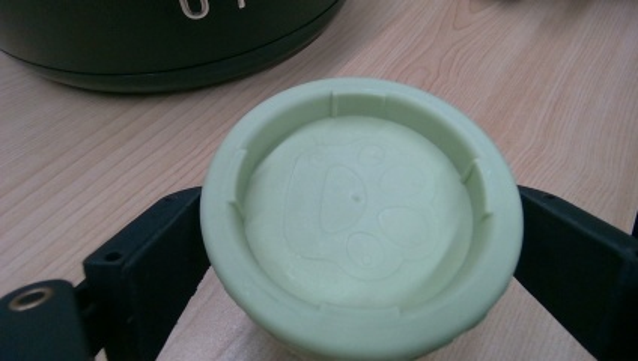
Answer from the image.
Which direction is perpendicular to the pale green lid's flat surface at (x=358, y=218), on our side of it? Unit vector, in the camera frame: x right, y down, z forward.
(-0.02, -0.46, -0.89)
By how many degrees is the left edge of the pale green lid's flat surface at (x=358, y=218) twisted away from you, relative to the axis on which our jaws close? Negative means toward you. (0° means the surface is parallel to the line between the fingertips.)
1
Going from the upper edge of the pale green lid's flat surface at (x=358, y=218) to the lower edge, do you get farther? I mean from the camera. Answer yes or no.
No
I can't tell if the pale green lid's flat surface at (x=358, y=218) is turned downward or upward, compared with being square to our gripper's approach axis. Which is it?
Up
